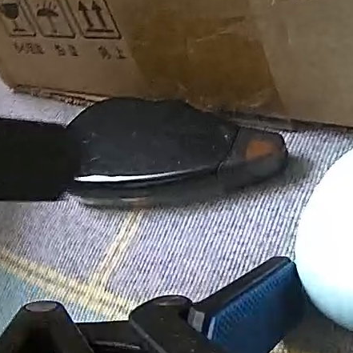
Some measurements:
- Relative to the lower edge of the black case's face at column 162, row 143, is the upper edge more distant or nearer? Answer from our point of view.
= More distant
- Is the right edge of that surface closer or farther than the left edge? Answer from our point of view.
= Closer
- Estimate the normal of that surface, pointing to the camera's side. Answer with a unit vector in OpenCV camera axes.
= (-0.36, -0.61, -0.71)
